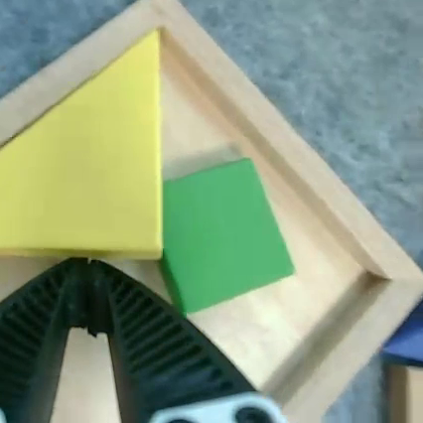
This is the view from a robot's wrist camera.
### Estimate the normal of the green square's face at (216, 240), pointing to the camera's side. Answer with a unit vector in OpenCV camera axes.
[0.38, -0.15, -0.91]

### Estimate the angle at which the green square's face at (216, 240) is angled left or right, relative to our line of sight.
23° right

